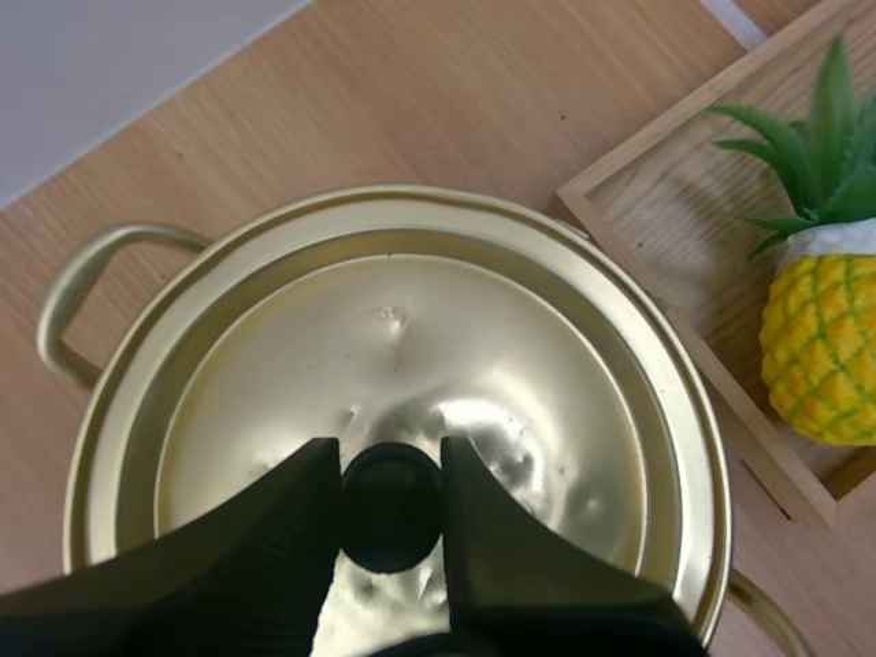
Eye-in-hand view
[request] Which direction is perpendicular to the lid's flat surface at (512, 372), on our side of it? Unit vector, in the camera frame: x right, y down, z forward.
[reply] x=-0.05, y=-0.18, z=-0.98
